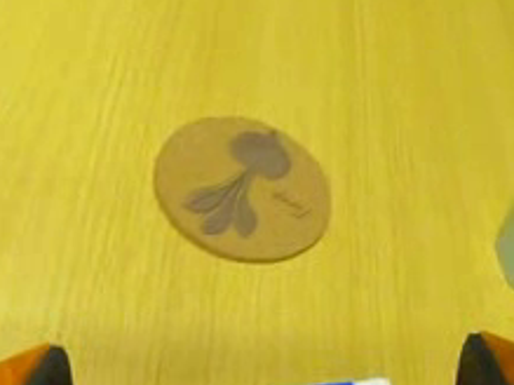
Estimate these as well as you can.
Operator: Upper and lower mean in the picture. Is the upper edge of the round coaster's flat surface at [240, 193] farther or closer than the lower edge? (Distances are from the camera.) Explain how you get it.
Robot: Normal (right, down, forward): x=0.33, y=-0.53, z=-0.78
Result: Farther
